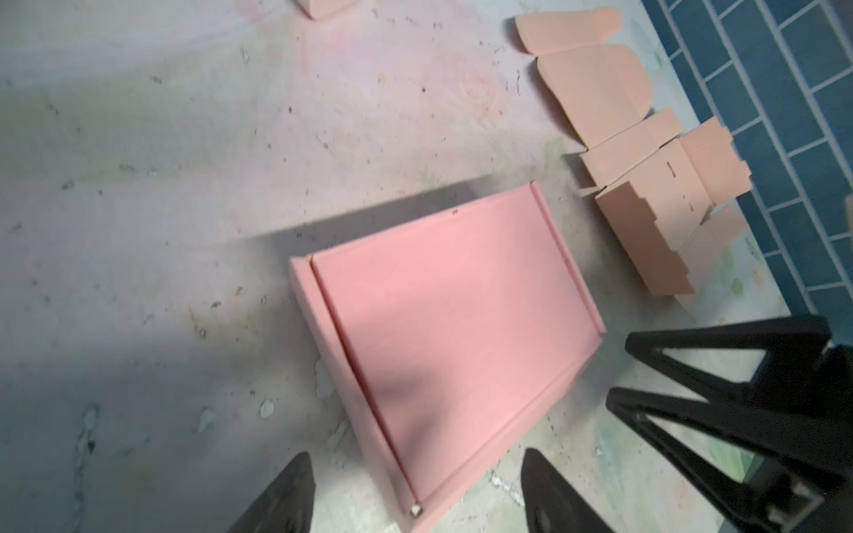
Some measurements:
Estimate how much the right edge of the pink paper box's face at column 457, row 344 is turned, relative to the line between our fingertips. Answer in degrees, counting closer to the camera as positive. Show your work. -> Normal (right, down, forward): [0.46, -0.32, -0.83]
Line between the fingertips: [1.00, 0.00, 0.05]
Result: -25
